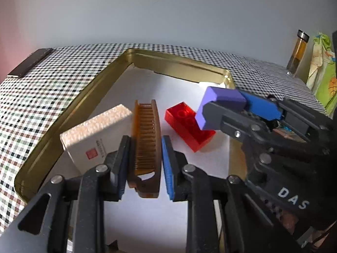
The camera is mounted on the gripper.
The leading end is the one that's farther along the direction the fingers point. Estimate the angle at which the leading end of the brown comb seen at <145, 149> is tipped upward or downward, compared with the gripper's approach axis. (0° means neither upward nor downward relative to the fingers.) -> up by 27 degrees
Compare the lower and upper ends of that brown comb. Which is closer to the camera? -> lower
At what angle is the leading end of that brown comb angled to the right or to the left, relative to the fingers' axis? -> right by 1 degree
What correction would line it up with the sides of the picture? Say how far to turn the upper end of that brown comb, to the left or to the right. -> turn it left by 1 degree
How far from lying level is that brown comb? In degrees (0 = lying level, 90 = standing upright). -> 0 degrees
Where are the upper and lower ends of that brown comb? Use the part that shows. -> <146, 99> and <143, 197>
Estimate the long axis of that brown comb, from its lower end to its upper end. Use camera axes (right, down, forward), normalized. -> [-0.09, -0.78, 0.62]
